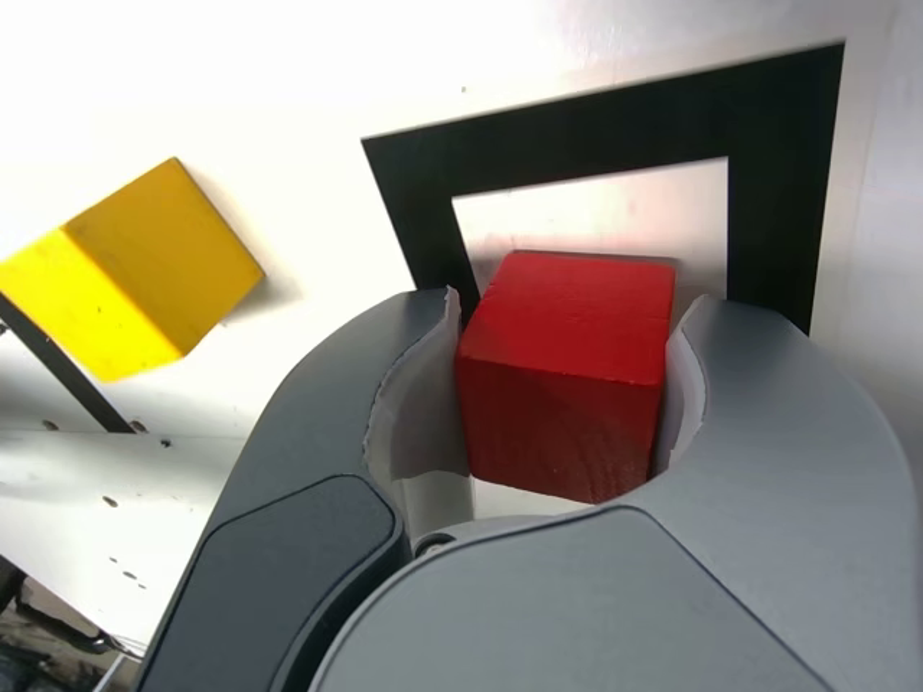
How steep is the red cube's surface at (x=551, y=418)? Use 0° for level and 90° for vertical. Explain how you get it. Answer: Normal (right, down, forward): [-0.35, 0.52, -0.78]
Up: [-0.27, 0.64, -0.72]
Result: 9 deg
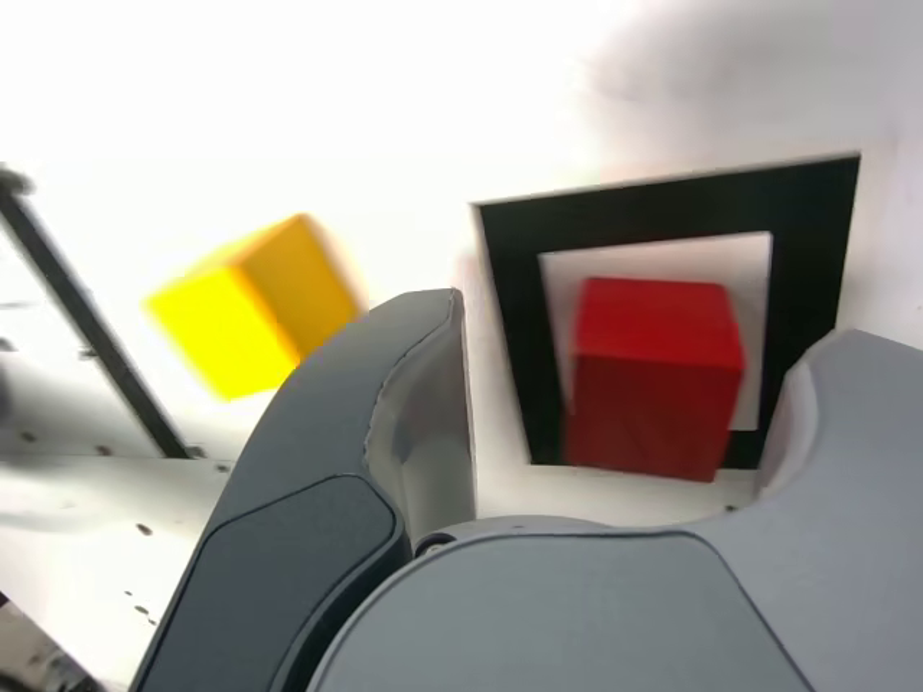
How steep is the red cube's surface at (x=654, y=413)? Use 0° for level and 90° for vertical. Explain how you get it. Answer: Normal (right, down, forward): [-0.24, 0.55, -0.80]
Up: [-0.25, 0.56, -0.79]
Result: 1 deg
